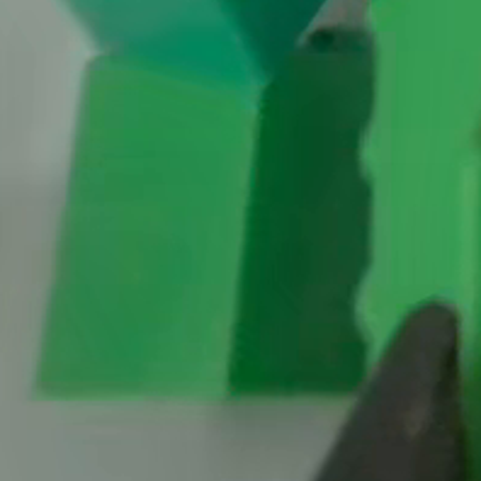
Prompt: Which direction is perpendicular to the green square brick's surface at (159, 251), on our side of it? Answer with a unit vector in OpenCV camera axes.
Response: (-0.65, -0.08, -0.75)

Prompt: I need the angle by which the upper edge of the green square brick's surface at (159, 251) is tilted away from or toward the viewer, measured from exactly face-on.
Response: away by 7 degrees

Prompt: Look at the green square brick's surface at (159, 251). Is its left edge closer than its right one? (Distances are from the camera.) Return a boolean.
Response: false

